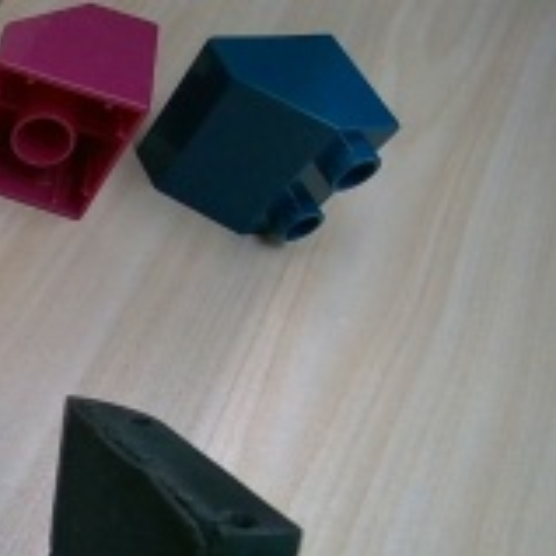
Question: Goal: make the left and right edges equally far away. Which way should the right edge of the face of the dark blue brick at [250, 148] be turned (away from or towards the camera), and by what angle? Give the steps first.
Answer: Normal (right, down, forward): (-0.16, 0.57, -0.81)
Result: Turn it 11 deg away from the camera.

